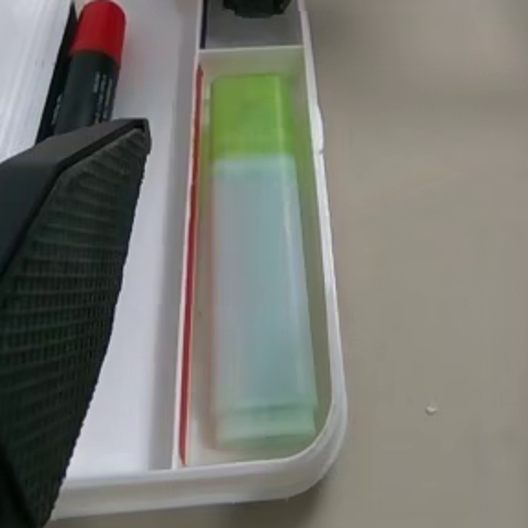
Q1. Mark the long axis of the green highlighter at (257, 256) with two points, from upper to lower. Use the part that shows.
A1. (245, 75) and (270, 454)

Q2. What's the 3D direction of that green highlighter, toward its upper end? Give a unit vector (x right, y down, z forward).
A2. x=-0.07, y=-0.88, z=0.47

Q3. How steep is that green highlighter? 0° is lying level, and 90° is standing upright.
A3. 3 degrees.

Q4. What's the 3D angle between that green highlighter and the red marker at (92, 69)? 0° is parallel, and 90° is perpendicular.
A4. 7 degrees.

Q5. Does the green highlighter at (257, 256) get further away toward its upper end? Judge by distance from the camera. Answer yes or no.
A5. Yes.

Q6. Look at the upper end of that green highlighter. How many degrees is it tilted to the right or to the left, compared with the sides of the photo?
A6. 4 degrees to the left.

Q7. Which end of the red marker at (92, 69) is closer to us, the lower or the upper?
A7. The lower end.

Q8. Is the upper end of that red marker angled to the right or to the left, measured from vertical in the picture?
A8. To the right.

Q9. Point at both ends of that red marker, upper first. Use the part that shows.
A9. (107, 0) and (77, 137)

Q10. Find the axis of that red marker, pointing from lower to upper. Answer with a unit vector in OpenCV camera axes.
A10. x=-0.04, y=-0.83, z=0.56

